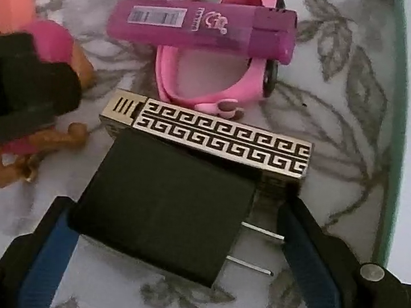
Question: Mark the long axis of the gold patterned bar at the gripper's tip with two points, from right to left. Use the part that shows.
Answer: (309, 165) and (104, 100)

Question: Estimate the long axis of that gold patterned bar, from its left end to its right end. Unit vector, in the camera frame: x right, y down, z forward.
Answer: x=0.91, y=0.31, z=-0.27

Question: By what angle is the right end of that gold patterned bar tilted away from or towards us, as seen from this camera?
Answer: 18 degrees towards.

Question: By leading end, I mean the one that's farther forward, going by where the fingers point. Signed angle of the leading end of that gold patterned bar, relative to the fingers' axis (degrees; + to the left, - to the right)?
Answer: 63

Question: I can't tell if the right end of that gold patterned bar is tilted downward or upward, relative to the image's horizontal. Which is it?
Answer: Down.

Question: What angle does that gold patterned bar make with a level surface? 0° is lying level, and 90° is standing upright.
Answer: 0 degrees.

